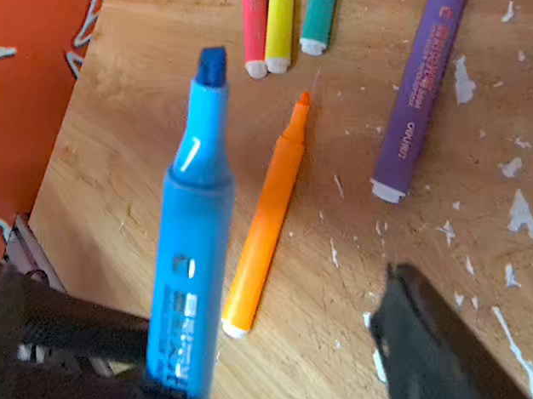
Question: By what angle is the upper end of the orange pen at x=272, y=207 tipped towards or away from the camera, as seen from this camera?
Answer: 9° towards the camera

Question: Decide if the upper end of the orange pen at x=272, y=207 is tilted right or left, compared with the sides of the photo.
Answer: right

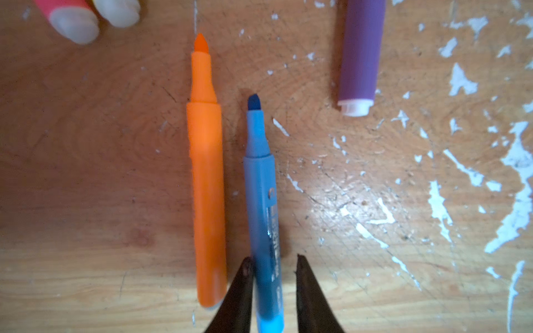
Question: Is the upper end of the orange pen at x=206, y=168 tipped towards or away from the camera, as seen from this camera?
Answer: towards the camera

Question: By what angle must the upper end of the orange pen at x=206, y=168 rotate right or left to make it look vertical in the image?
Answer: turn it 3° right

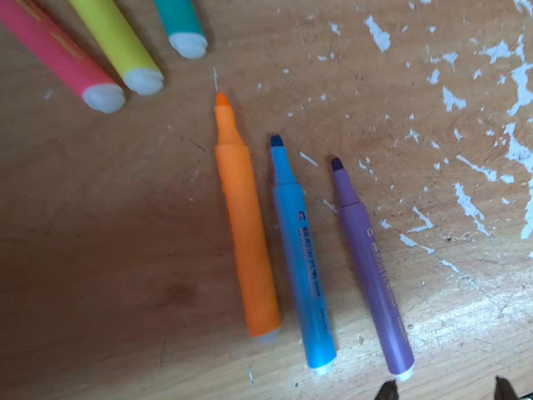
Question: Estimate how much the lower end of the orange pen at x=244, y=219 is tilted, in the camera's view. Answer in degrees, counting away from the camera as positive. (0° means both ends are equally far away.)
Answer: -5

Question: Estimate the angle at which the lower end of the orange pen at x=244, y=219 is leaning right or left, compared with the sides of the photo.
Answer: 11° right

